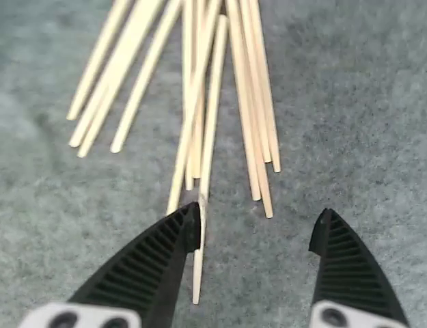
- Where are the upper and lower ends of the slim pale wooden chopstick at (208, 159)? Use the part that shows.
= (221, 15) and (194, 303)
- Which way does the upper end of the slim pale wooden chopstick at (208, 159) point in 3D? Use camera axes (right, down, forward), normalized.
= (0.10, -0.96, -0.26)
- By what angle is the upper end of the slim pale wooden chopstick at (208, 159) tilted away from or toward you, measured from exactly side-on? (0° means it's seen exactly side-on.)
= 17 degrees toward me
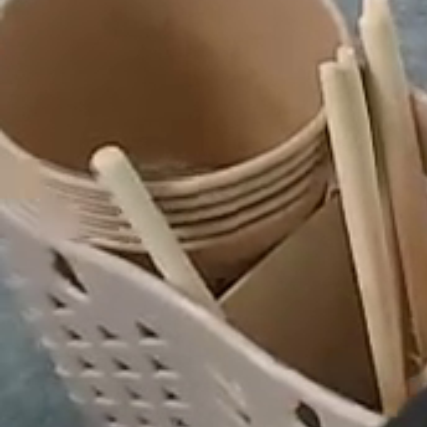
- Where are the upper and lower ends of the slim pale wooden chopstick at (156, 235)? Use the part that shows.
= (99, 149) and (213, 320)
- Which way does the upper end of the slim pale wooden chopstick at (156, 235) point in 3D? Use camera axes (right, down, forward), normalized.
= (-0.41, -0.72, -0.56)
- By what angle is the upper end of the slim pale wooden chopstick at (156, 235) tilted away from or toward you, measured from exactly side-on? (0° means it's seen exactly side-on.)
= 34 degrees toward me
